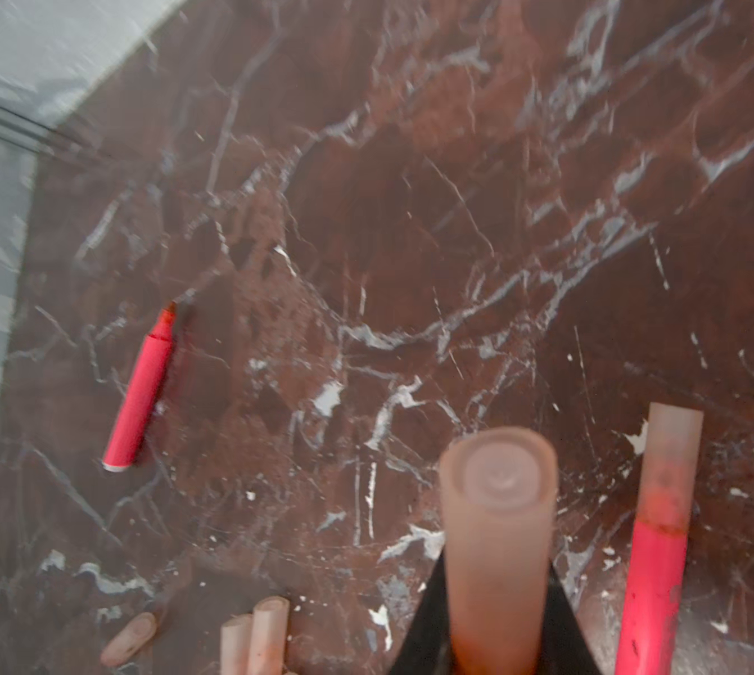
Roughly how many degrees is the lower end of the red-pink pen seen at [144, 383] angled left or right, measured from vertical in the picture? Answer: Left by 19 deg.
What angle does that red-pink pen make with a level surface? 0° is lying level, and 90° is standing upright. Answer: 0 deg.
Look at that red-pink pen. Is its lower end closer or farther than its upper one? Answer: Farther.
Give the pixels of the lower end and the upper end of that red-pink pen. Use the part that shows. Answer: [114, 471] and [172, 302]
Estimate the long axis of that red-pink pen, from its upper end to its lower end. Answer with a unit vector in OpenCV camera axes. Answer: (-0.35, 0.93, 0.12)
